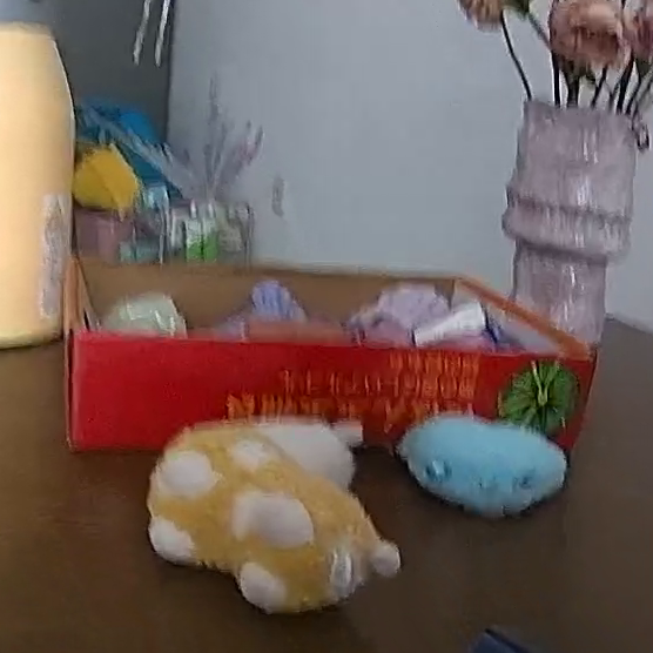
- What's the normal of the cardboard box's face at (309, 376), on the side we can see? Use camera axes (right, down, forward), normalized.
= (0.27, 0.28, -0.92)
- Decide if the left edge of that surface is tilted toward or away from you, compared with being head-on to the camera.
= Toward me
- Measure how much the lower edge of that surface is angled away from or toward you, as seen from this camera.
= Away from me by 20°
